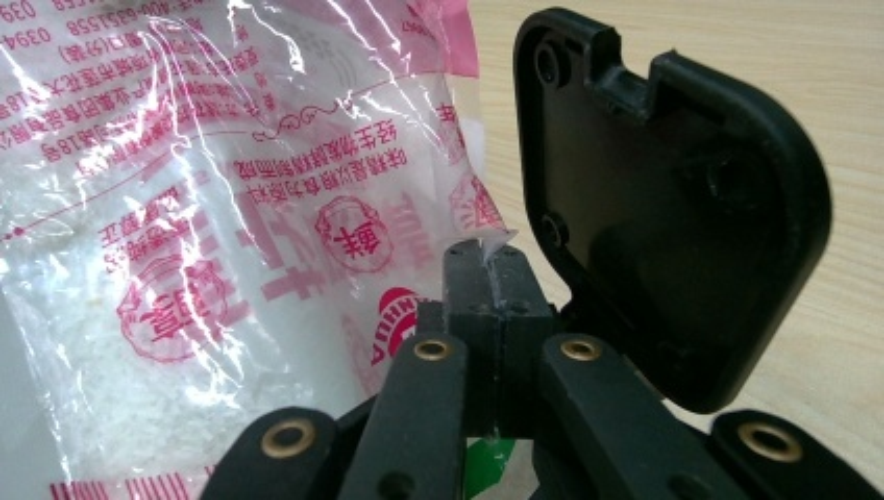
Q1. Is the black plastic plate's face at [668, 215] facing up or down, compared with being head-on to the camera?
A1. down

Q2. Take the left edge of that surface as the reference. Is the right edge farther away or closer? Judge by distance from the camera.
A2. closer

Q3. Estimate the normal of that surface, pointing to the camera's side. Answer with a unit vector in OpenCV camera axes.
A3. [-0.91, 0.40, -0.12]

